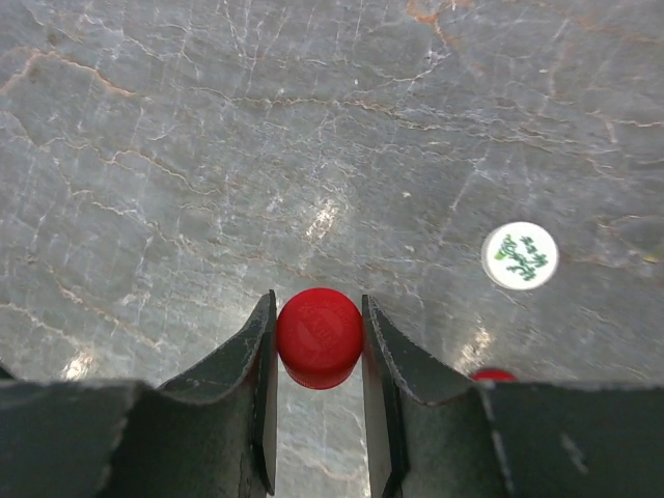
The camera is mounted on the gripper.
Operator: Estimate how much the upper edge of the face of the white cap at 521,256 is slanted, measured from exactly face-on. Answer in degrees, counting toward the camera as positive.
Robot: -1
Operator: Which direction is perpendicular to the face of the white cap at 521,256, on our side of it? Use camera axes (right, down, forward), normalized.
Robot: x=-0.25, y=-0.04, z=-0.97
